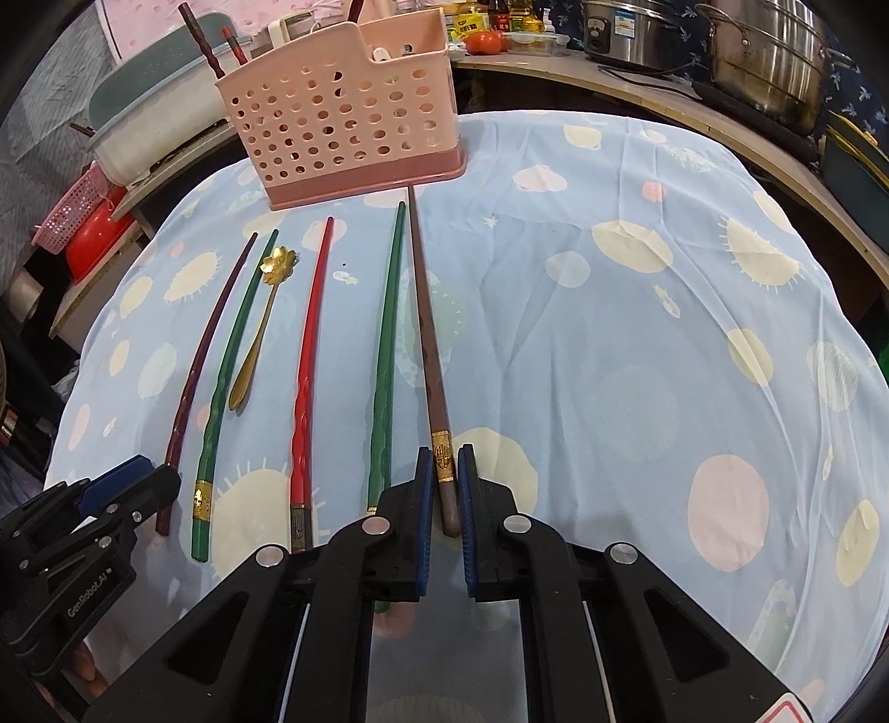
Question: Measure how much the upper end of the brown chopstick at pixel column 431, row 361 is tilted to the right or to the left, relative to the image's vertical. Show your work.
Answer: Ends: upper column 410, row 184; lower column 454, row 537
Result: 7 deg to the left

